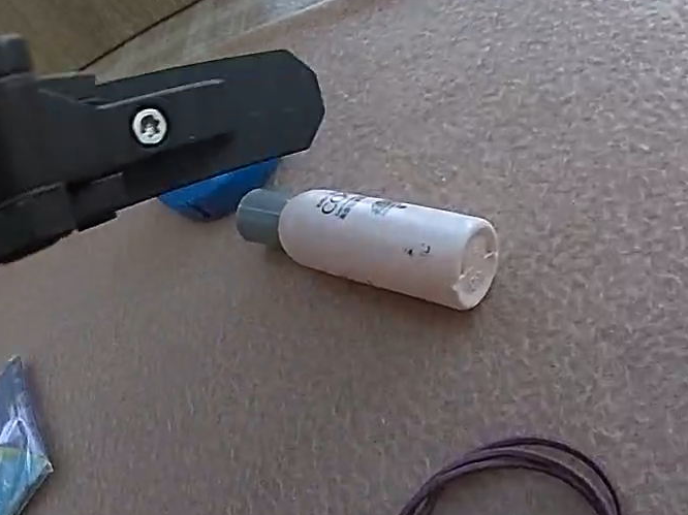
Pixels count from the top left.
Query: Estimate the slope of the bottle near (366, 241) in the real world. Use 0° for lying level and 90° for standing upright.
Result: 2 deg
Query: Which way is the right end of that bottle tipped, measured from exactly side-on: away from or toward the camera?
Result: toward
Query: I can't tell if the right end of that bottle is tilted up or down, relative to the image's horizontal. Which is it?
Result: down
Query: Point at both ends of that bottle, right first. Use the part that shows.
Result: (494, 275) and (237, 210)
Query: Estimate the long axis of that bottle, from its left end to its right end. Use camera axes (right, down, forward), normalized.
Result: [0.74, 0.21, -0.64]
